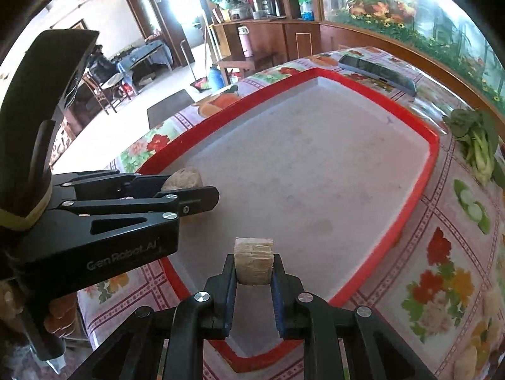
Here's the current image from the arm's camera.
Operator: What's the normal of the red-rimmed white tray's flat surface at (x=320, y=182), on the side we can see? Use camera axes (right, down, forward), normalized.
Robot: x=-0.17, y=-0.54, z=-0.82
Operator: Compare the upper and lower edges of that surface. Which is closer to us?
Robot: Lower.
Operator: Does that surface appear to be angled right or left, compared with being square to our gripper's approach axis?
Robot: Left.
